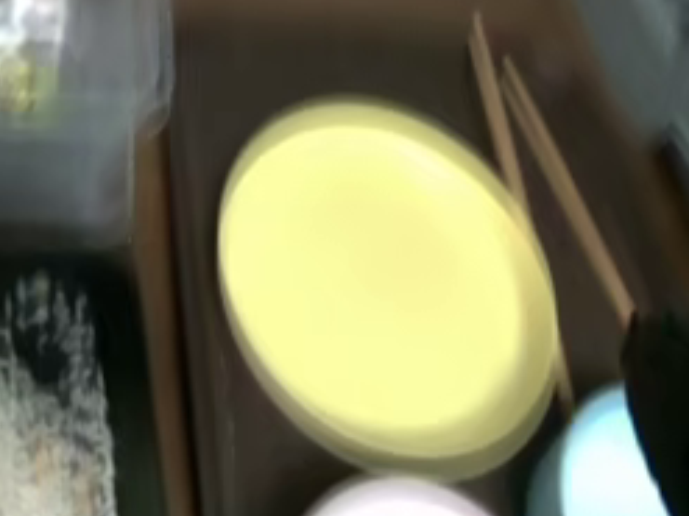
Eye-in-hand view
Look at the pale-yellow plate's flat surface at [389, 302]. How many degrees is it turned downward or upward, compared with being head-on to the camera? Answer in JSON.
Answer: {"direction": "up", "degrees": 24}
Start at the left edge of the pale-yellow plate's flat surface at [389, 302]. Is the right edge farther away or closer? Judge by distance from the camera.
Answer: farther away
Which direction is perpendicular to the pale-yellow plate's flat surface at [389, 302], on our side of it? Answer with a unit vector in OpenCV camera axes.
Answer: x=0.40, y=-0.41, z=-0.82
